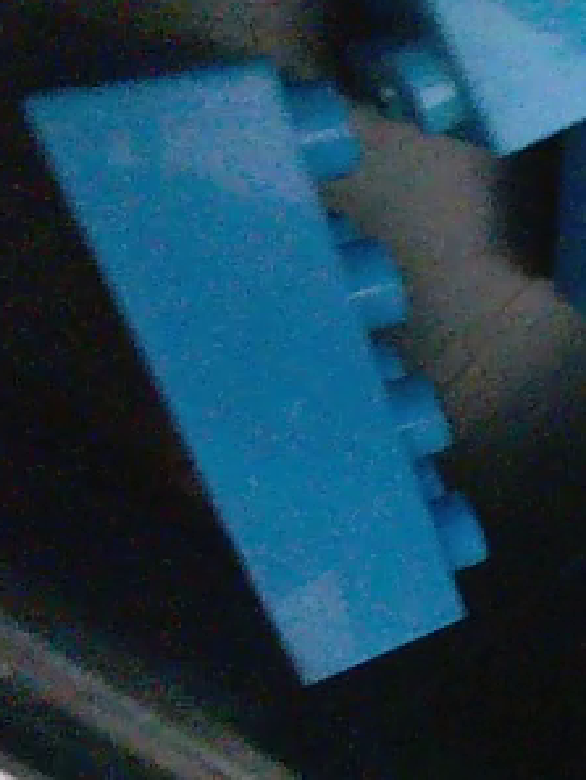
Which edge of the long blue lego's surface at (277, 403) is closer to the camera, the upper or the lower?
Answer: Upper.
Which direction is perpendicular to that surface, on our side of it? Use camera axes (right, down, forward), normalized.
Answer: [0.17, 0.31, -0.93]
